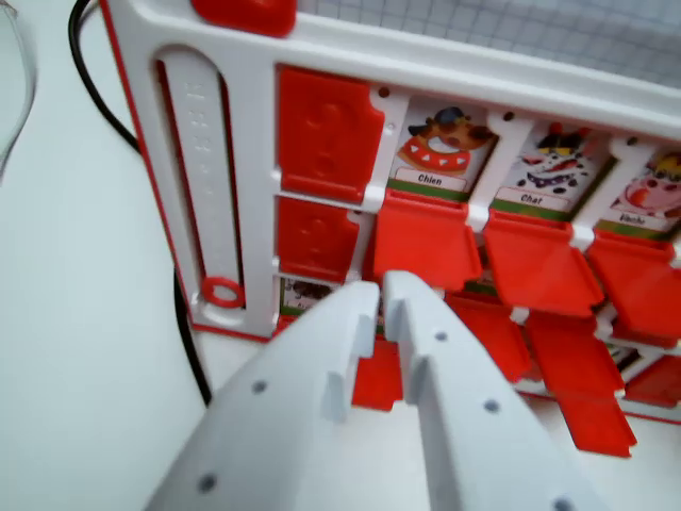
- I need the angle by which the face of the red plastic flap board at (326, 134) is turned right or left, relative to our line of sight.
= 11° left
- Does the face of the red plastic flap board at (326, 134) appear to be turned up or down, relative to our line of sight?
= down
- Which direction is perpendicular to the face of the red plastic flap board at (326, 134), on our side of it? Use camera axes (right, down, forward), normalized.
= [-0.13, 0.72, -0.69]
